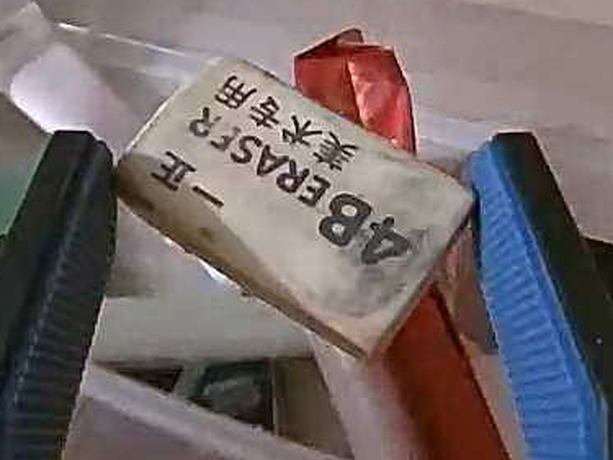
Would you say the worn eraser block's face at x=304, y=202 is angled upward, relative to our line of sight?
yes
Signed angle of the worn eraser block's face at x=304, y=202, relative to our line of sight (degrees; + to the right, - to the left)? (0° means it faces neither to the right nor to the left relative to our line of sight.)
-2
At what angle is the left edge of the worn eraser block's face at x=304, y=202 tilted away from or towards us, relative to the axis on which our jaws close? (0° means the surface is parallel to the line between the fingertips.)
away from us by 3°
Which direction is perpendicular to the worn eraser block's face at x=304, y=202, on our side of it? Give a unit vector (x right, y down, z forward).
[-0.02, -0.35, -0.94]
